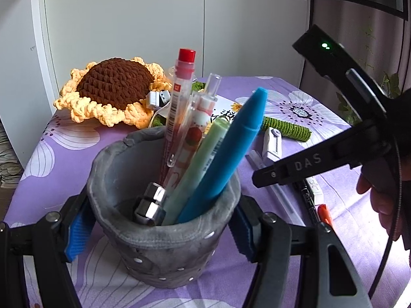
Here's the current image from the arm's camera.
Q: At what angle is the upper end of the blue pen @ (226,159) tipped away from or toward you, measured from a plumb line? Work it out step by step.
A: Ends: upper (263,88); lower (182,226)
Axis, lower to upper (right, down, forward): x=0.42, y=-0.79, z=-0.44
Up: x=0.10, y=-0.77, z=-0.63
Result: Away by 13°
